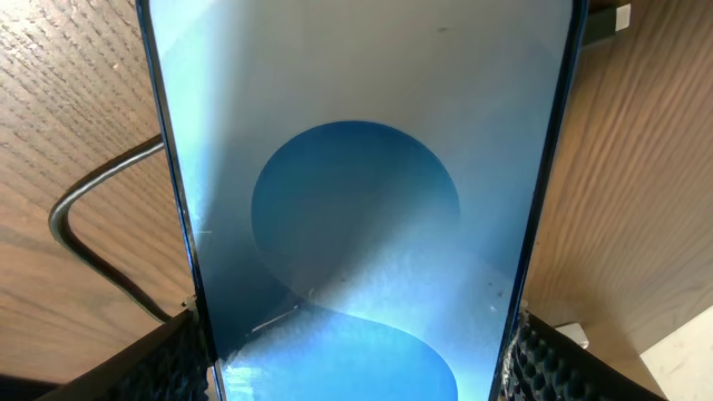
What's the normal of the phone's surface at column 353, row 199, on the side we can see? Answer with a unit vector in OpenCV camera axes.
[-0.05, 0.38, -0.92]

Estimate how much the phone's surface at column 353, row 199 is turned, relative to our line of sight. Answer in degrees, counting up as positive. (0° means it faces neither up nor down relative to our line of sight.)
-22

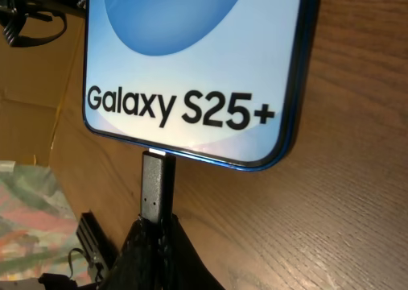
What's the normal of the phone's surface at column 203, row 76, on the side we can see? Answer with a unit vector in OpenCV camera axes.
[-0.38, 0.04, -0.93]

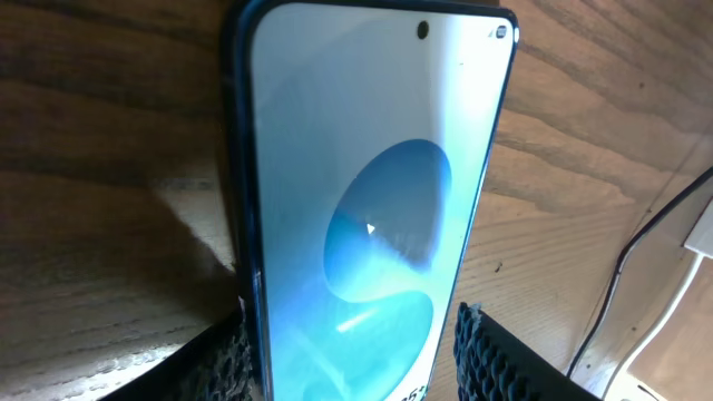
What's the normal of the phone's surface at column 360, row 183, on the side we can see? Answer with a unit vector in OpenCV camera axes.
[0.55, 0.41, -0.72]

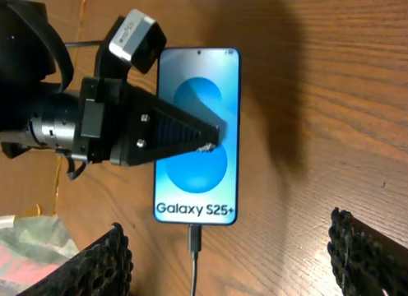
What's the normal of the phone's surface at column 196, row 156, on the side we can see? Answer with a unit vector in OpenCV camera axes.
[-0.16, -0.03, -0.99]

